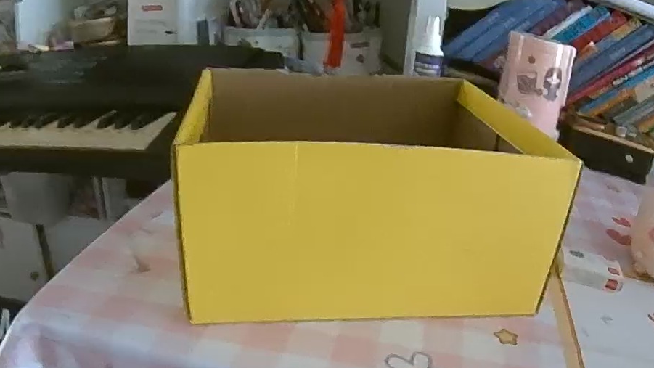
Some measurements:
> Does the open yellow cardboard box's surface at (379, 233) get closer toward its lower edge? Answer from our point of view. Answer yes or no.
no
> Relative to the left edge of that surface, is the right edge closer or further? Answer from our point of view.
further
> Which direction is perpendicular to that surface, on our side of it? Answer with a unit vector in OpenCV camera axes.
(0.13, 0.40, -0.91)
